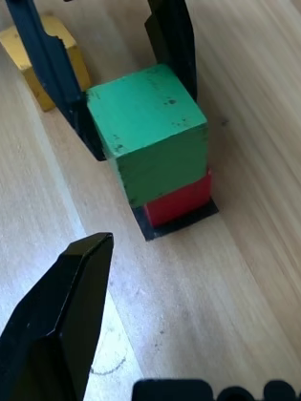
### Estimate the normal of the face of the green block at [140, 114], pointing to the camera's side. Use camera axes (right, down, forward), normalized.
x=-0.09, y=-0.54, z=-0.84

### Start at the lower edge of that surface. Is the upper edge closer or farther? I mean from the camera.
farther

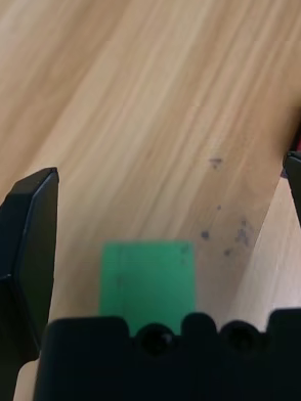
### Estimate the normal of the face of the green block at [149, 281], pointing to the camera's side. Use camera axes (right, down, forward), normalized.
x=-0.12, y=-0.35, z=-0.93

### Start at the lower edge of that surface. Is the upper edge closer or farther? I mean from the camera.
farther

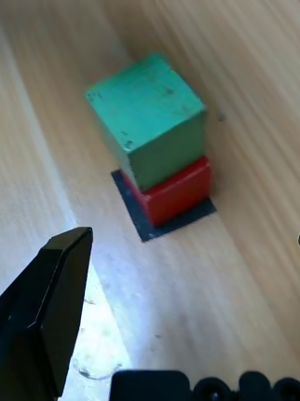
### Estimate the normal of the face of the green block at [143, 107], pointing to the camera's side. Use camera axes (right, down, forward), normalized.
x=-0.13, y=-0.44, z=-0.89

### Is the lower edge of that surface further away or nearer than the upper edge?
nearer

